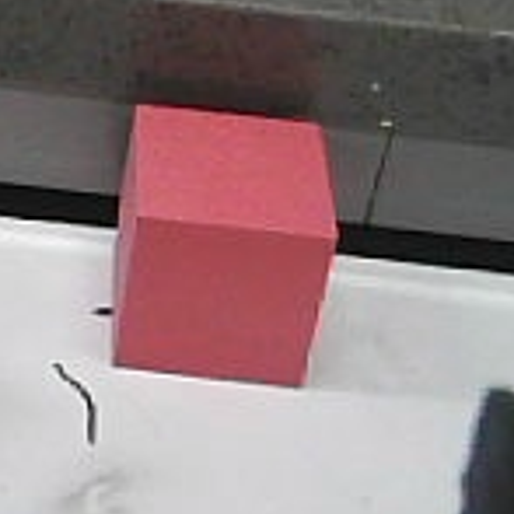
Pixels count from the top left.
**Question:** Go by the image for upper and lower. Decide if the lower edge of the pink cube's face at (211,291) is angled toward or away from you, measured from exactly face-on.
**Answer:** Away from me.

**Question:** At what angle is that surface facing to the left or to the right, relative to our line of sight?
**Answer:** 0°.

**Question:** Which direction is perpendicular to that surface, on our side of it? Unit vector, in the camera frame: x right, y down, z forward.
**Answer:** [0.03, 0.64, -0.77]

